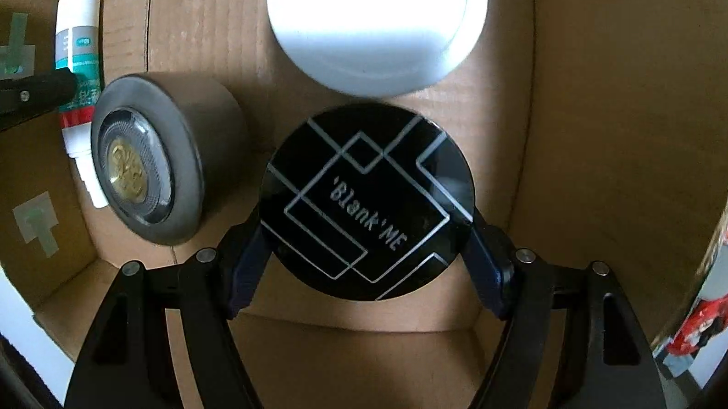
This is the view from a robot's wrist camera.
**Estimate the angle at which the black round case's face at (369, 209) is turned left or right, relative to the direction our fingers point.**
left by 1 deg

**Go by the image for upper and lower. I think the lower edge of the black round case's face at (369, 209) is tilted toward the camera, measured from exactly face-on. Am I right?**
no

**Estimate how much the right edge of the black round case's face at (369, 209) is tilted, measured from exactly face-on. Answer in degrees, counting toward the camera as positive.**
0

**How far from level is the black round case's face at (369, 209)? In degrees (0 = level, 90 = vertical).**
3 deg

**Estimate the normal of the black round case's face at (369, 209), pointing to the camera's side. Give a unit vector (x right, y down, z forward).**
(-0.03, 0.42, -0.91)

